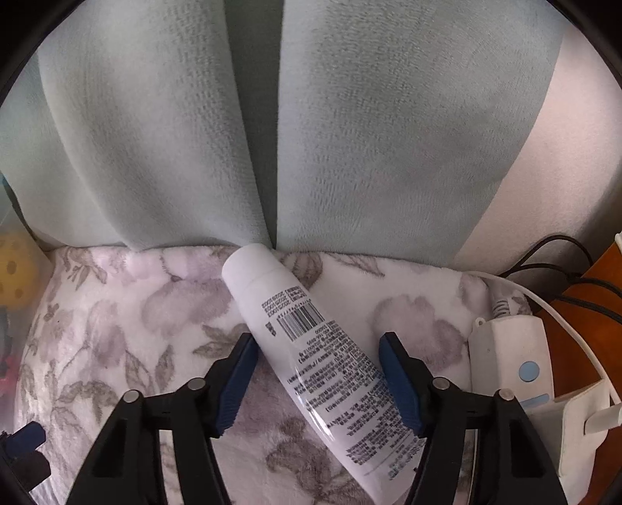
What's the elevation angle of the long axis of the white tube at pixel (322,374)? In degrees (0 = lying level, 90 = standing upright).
3 deg
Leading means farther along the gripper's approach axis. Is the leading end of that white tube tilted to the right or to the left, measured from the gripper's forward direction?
left
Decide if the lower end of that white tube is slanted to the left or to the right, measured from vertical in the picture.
right
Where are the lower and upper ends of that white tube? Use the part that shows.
(415,487) and (240,248)
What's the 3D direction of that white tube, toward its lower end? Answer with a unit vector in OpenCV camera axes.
(0.56, 0.67, -0.49)
